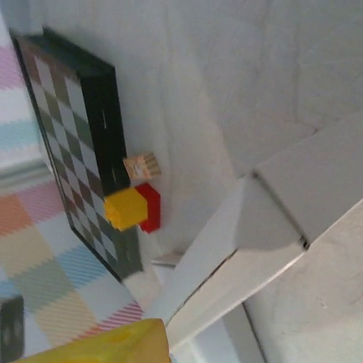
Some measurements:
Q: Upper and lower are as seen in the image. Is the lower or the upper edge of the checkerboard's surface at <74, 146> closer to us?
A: Upper.
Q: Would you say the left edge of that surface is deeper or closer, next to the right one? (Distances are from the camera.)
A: Deeper.
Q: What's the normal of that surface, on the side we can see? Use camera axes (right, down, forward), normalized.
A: x=-0.80, y=0.36, z=-0.49
